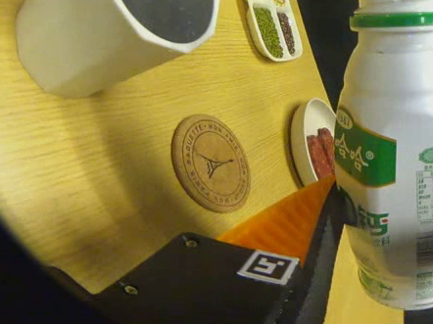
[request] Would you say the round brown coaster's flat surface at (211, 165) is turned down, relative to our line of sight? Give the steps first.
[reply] Normal (right, down, forward): (0.74, -0.24, -0.63)
Result: No
